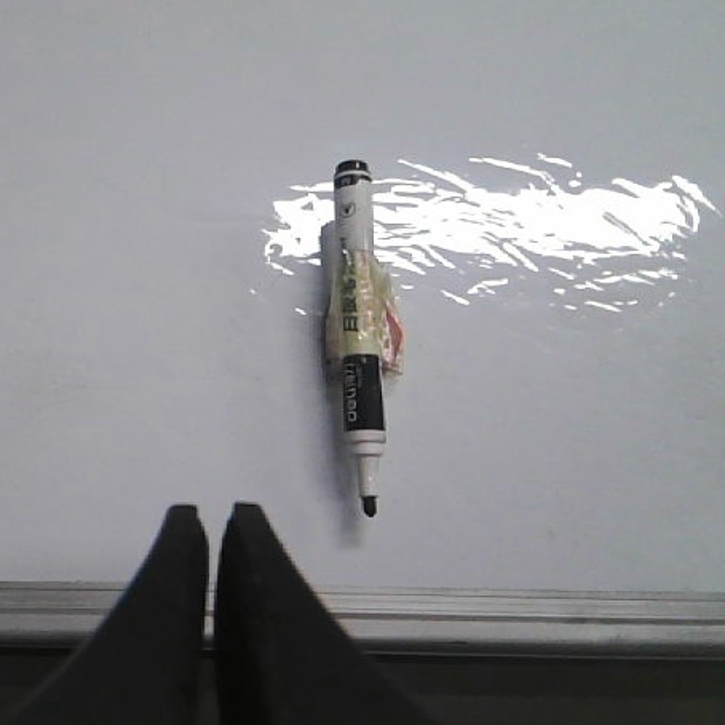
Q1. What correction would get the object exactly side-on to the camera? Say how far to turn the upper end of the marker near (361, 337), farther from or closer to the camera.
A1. turn it 16 degrees closer to the camera

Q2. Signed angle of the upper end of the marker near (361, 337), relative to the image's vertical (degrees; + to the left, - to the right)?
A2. 3

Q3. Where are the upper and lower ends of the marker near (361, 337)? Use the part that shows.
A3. (351, 160) and (371, 516)

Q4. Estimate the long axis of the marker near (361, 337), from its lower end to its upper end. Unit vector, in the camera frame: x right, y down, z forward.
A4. x=-0.05, y=-0.97, z=0.23

